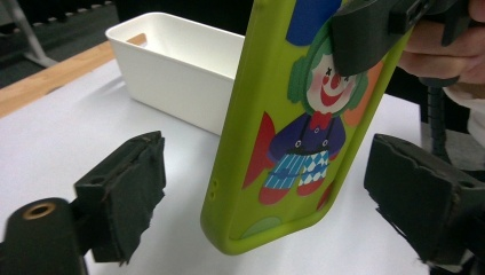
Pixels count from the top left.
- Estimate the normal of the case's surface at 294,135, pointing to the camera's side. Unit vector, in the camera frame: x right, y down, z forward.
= x=0.58, y=0.41, z=-0.70
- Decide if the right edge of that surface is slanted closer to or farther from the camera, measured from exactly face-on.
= farther
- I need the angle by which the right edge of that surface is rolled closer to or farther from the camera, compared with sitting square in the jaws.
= farther by 36°
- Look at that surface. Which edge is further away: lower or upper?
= lower
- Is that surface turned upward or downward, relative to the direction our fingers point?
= down
